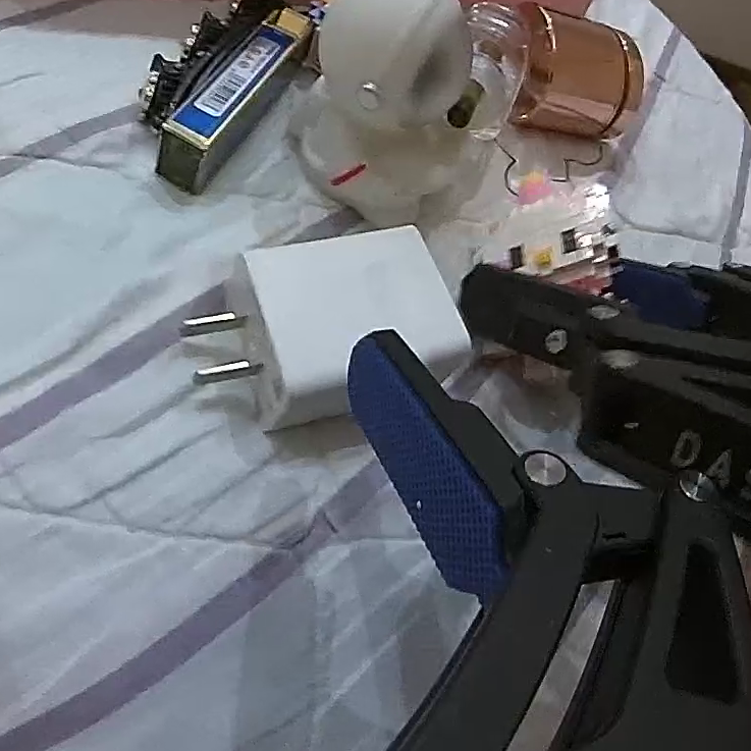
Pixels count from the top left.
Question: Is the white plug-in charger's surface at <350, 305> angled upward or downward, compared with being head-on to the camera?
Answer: upward

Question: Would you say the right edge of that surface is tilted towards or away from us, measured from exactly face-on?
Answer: away from us

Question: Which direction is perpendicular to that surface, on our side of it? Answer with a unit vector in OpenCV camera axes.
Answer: x=0.38, y=-0.40, z=-0.84

